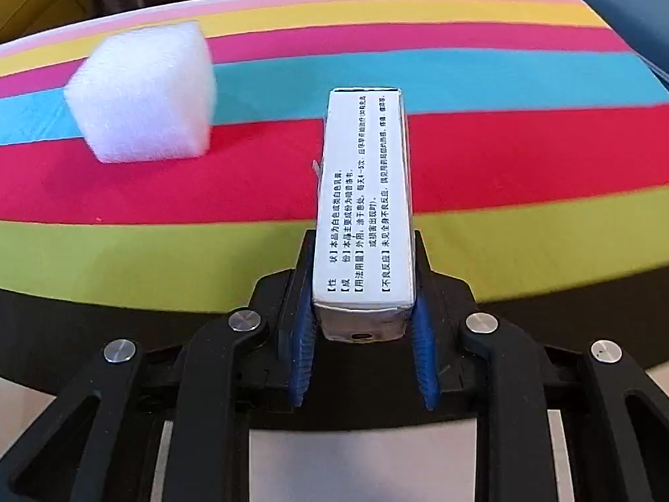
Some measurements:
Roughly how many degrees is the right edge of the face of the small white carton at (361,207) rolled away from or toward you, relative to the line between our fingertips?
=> 4 degrees toward
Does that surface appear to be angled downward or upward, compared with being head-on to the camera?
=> up
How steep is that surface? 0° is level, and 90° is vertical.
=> 8 degrees
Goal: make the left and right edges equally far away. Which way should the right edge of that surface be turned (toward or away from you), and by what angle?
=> turn it 4 degrees away from me
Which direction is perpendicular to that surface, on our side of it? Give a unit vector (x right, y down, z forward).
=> (-0.11, -0.41, -0.90)
